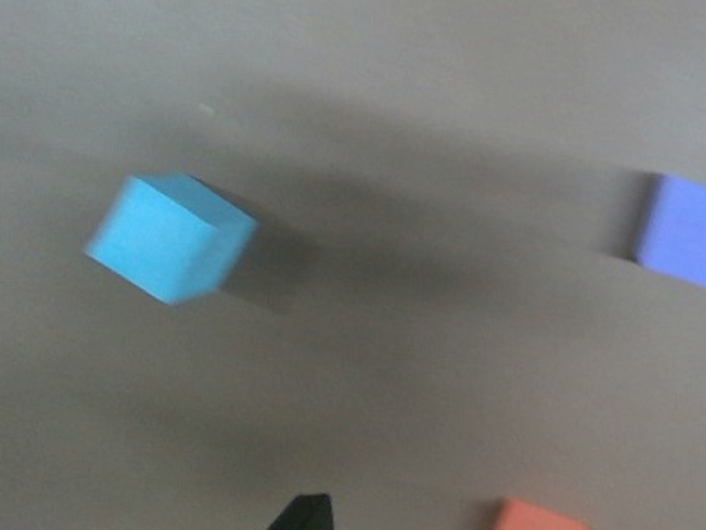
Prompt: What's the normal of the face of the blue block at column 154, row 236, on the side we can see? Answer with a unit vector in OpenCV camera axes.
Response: x=-0.27, y=0.12, z=-0.96

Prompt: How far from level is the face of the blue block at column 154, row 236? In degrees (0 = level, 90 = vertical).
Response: 5 degrees

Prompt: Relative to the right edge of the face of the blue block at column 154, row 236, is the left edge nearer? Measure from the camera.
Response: No

